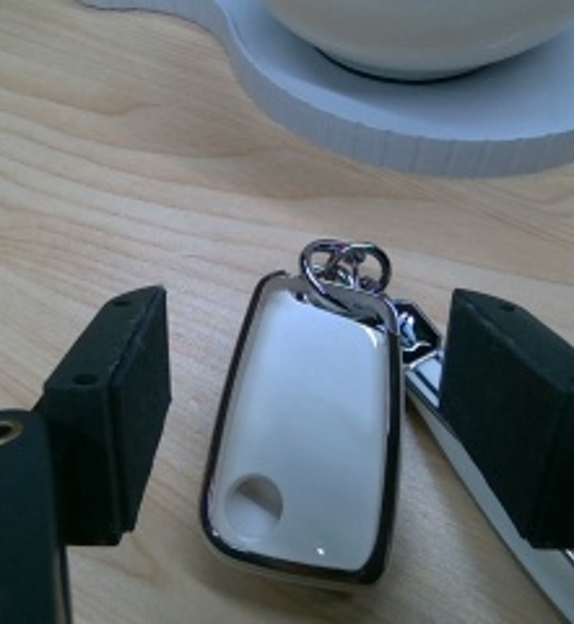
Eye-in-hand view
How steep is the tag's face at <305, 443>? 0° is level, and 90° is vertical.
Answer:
3 degrees
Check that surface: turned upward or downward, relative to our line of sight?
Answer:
Up
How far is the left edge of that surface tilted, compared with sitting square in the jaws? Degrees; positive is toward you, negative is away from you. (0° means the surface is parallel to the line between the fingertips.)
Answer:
-3
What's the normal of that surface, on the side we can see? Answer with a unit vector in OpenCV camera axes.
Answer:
x=0.00, y=-0.50, z=-0.87
